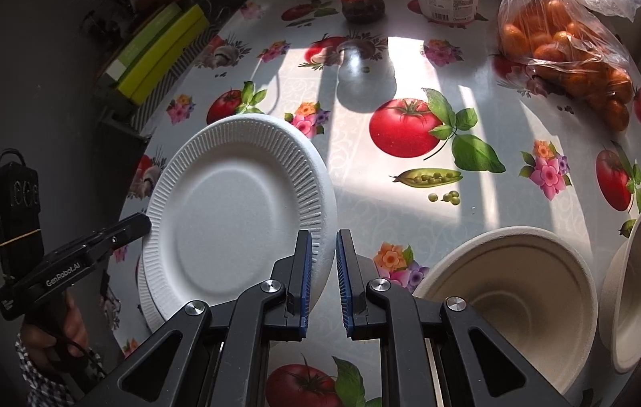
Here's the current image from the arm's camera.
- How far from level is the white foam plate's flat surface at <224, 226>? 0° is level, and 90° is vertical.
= 5°
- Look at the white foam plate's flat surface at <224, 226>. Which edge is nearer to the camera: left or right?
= right
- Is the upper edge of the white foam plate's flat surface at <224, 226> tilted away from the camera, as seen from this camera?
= yes
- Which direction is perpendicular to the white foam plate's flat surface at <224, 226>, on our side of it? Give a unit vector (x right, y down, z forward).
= (-0.30, -0.26, -0.92)
